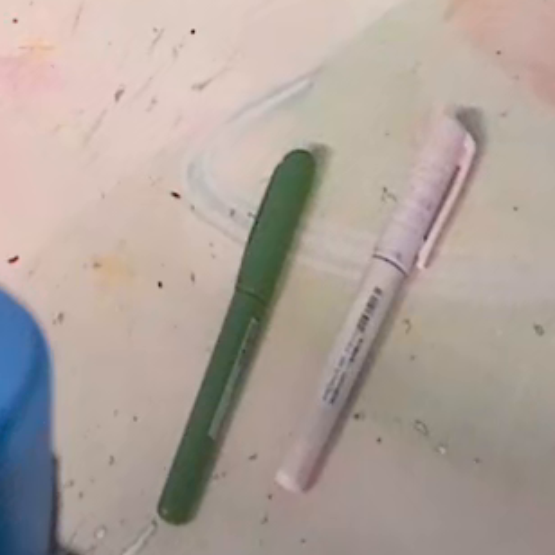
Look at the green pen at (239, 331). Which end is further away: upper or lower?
Upper

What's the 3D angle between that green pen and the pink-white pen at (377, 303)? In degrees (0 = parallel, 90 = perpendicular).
10°

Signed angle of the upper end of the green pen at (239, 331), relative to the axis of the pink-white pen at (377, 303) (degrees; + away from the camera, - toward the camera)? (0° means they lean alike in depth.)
6

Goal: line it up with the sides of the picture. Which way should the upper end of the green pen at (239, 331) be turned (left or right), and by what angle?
Turn it left by 19°

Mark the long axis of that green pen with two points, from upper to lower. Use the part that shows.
(303, 148) and (173, 524)

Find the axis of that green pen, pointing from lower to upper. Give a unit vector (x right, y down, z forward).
(0.35, -0.88, 0.32)

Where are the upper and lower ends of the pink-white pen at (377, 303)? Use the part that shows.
(464, 119) and (288, 491)

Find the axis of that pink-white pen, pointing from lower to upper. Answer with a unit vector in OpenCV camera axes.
(0.48, -0.85, 0.22)

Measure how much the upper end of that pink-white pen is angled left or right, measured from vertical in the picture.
Right by 25°

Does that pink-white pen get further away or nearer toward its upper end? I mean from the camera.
Further away

